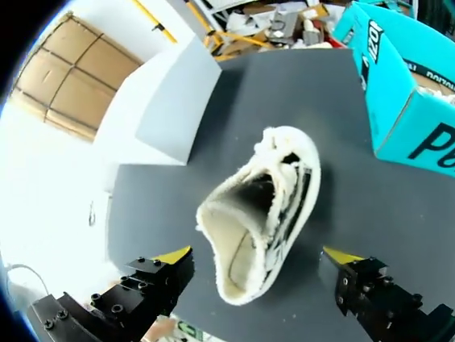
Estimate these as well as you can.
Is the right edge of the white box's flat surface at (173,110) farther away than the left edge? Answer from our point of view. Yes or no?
Yes
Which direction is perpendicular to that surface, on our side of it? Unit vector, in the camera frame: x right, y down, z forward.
x=0.86, y=0.07, z=-0.51
